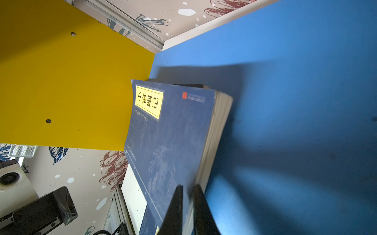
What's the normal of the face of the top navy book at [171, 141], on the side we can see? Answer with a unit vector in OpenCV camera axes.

[-0.79, -0.12, -0.60]

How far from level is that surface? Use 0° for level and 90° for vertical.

5°

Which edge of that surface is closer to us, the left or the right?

The right edge

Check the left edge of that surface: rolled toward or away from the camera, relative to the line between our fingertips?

Away from the camera

